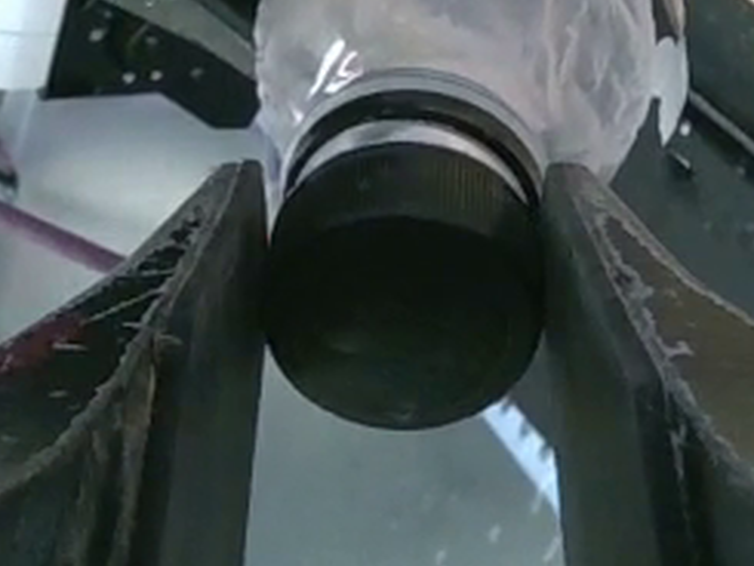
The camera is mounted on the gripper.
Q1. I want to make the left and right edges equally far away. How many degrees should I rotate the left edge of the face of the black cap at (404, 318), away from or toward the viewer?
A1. turn it toward the viewer by 2 degrees

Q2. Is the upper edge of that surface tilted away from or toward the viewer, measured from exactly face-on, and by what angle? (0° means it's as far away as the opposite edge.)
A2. toward the viewer by 33 degrees

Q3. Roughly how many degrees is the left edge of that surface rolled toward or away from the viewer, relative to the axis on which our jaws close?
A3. away from the viewer by 1 degree

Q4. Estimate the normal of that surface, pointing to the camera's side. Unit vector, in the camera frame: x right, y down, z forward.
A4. x=-0.05, y=0.52, z=-0.85

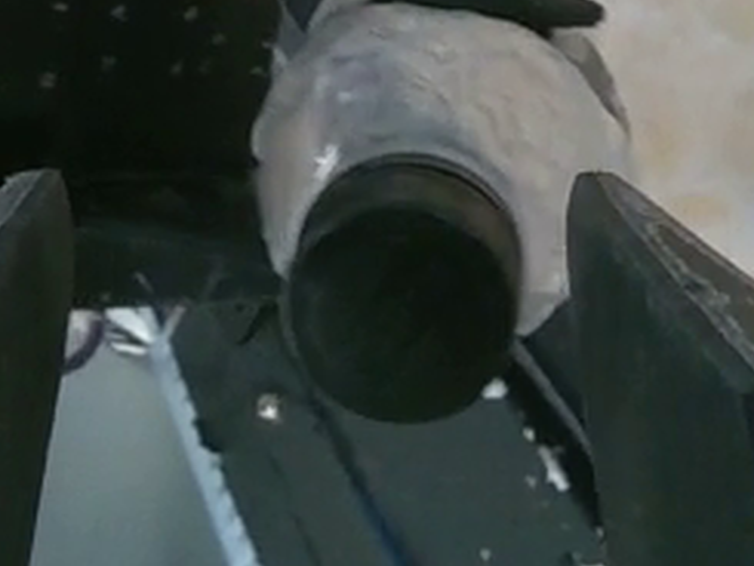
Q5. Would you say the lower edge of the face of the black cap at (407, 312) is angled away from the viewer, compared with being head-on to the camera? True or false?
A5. true

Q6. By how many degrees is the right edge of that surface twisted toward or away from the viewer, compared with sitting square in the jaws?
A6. toward the viewer by 6 degrees

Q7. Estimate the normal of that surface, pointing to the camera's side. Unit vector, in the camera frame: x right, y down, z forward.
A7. x=-0.08, y=0.35, z=-0.94

